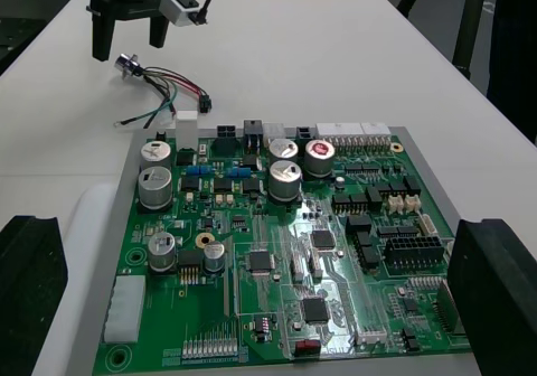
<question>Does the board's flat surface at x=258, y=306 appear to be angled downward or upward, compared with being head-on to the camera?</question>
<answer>up</answer>
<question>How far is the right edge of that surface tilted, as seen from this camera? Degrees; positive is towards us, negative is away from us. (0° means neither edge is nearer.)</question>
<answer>-3</answer>
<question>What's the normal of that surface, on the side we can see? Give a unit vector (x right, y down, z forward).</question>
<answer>(0.06, -0.71, -0.70)</answer>
